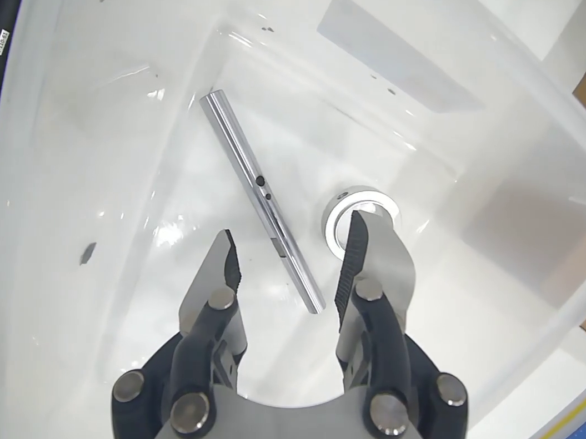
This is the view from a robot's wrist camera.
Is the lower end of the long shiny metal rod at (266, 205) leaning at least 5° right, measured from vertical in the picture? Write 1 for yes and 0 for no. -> 1
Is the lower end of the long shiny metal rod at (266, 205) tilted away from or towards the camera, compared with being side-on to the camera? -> away
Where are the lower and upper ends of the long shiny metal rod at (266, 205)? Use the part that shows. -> (319, 312) and (208, 92)
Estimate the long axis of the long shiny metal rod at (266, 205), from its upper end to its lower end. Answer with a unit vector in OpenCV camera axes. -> [0.40, 0.85, 0.35]
